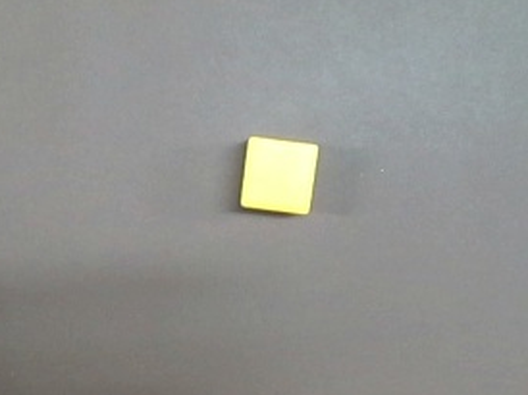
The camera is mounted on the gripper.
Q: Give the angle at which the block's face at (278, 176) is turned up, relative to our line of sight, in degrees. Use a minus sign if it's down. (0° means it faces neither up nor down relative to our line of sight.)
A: 2
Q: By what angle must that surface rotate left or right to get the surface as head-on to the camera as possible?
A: Turn it left by 6°
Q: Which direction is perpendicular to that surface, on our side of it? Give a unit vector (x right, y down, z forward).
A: [0.08, -0.01, -1.00]
